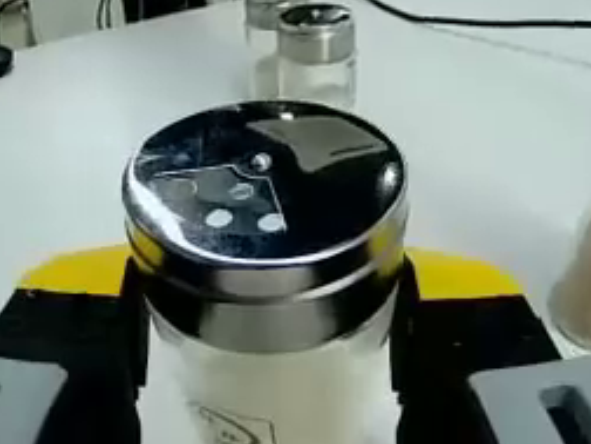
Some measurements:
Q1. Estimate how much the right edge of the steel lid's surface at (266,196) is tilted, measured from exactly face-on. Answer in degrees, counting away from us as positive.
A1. -5

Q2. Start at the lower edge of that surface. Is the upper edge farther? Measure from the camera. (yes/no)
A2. yes

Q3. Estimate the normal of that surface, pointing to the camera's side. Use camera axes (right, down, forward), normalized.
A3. x=-0.03, y=-0.73, z=-0.69

